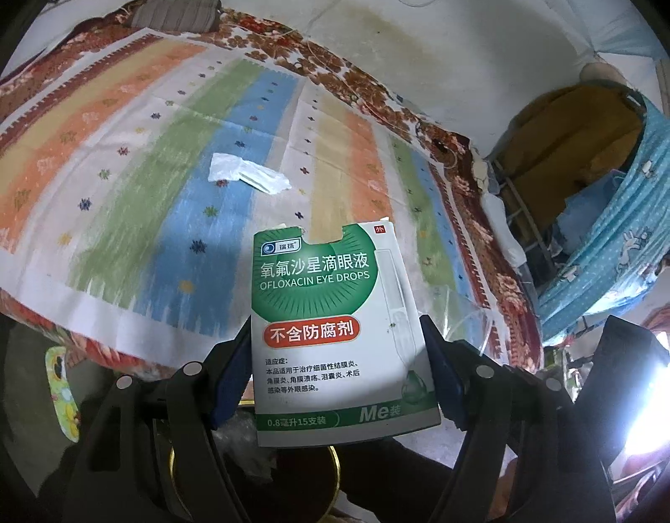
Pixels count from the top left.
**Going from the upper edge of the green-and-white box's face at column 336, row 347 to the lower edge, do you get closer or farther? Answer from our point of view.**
closer

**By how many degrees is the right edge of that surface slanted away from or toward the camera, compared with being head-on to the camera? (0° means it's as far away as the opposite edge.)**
away by 1°

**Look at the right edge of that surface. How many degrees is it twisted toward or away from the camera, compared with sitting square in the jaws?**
away by 1°

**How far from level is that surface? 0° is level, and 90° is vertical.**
31°

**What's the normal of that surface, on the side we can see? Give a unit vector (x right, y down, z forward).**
[0.01, -0.53, -0.85]

